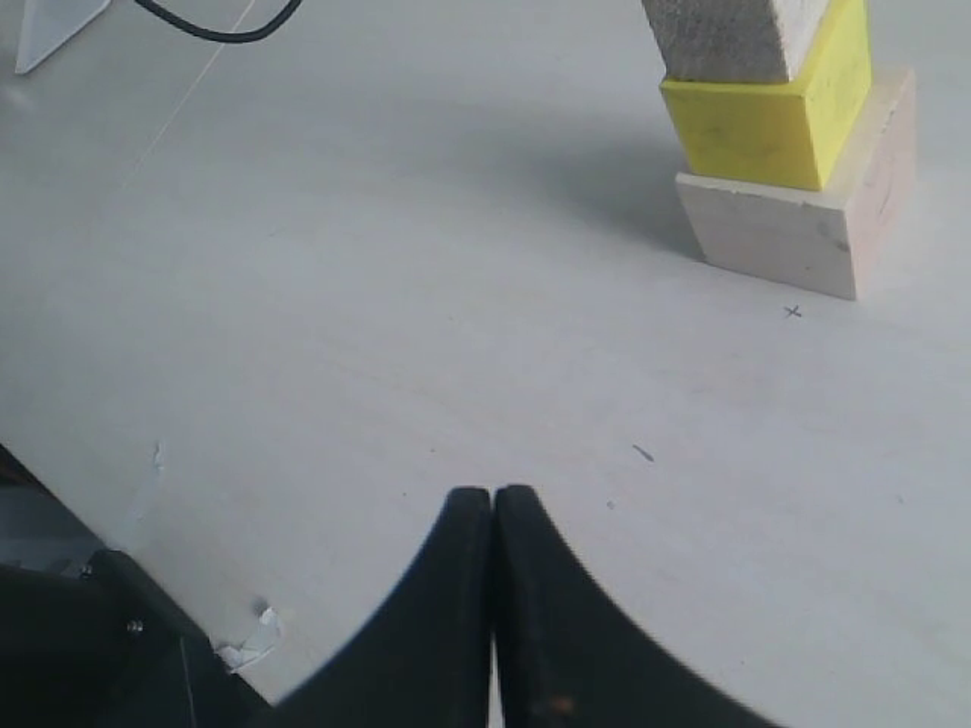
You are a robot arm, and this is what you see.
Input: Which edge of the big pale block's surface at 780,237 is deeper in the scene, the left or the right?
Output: left
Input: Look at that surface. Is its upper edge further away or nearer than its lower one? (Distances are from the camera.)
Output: nearer
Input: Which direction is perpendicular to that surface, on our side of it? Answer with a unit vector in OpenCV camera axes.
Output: (-0.50, 0.85, -0.17)
